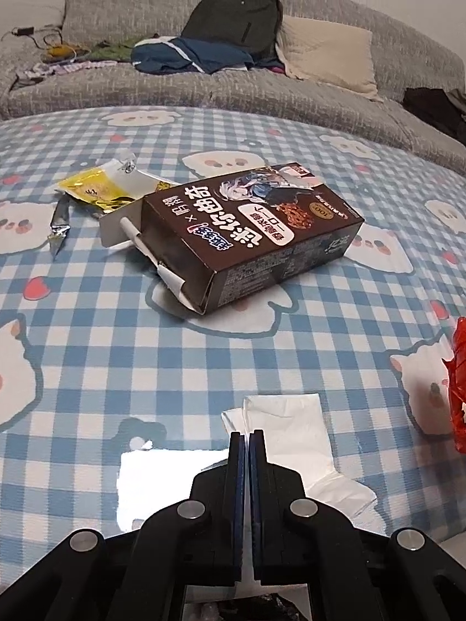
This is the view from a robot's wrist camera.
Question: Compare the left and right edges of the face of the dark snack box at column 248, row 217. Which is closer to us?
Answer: left

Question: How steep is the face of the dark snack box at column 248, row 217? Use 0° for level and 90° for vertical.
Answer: 2 degrees

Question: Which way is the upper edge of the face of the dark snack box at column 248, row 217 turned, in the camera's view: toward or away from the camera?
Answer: away

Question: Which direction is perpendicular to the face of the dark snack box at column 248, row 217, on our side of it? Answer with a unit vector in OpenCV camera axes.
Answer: (0.17, -0.60, -0.78)

